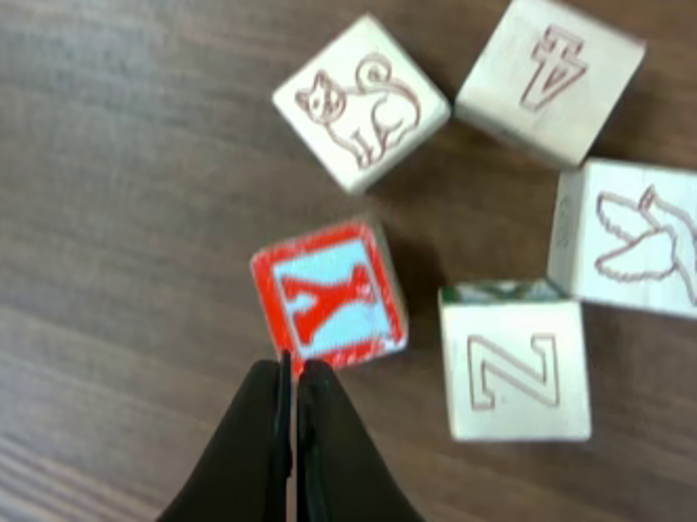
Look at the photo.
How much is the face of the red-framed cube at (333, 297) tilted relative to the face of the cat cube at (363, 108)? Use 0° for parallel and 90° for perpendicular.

2°.

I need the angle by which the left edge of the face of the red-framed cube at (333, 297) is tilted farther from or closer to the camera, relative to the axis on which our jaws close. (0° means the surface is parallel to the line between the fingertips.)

Farther by 12°.

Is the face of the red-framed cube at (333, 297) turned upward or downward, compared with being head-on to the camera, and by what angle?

Down by 11°.

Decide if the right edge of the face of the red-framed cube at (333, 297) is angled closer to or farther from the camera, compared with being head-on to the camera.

Closer.

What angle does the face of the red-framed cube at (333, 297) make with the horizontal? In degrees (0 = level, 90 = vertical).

2°.

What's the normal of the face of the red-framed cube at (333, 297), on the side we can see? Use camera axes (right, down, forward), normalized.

[-0.13, 0.15, -0.98]

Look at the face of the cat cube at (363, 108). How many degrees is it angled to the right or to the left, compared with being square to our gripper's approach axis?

Left by 11°.

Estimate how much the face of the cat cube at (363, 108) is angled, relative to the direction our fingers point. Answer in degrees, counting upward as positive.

27

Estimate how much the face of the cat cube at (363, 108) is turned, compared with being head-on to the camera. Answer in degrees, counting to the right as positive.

-4

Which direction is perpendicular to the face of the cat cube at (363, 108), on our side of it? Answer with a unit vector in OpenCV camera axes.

[-0.10, 0.13, -0.99]

